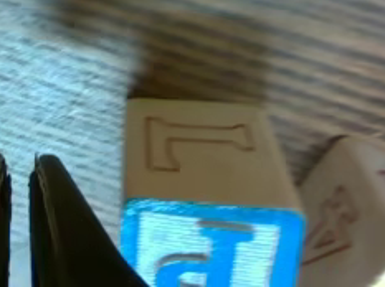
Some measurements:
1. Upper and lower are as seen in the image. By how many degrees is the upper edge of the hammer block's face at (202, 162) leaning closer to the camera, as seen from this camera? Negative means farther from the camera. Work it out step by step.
Normal (right, down, forward): [0.14, -0.79, -0.60]
Result: -51
